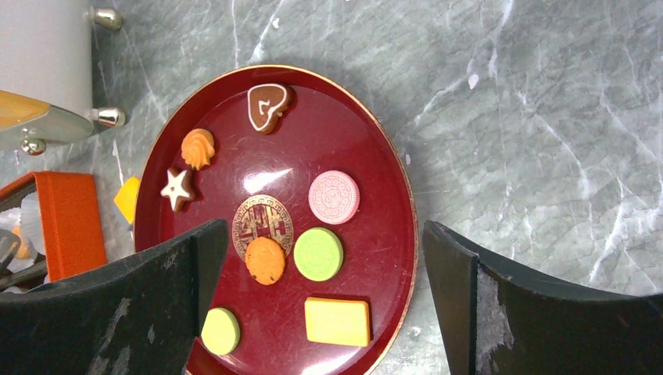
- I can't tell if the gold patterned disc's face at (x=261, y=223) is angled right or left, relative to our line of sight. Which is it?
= left
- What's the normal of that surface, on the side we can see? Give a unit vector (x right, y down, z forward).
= x=-0.43, y=-0.04, z=-0.90
